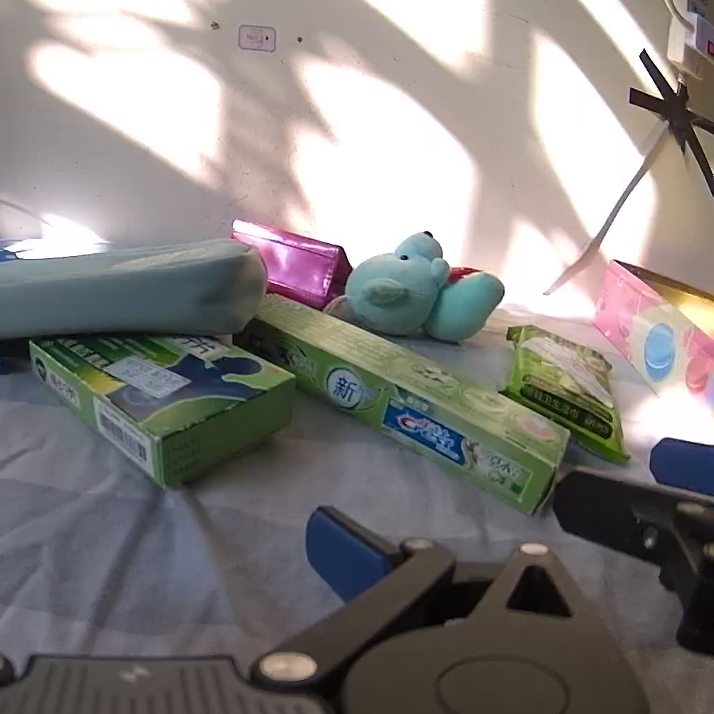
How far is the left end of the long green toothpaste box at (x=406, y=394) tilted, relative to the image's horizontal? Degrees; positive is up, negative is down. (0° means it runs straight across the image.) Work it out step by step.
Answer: Ends: left (x=247, y=314); right (x=557, y=480)
Result: 28
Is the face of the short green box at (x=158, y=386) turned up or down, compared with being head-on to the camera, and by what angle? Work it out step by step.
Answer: Normal (right, down, forward): (0.12, -0.87, -0.47)
Result: up by 58 degrees
